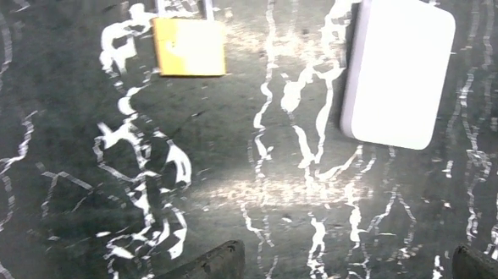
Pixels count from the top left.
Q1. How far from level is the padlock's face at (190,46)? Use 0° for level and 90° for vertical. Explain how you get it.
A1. Normal (right, down, forward): x=0.17, y=0.10, z=-0.98
Up: x=0.18, y=0.11, z=-0.98
Result: 1 deg

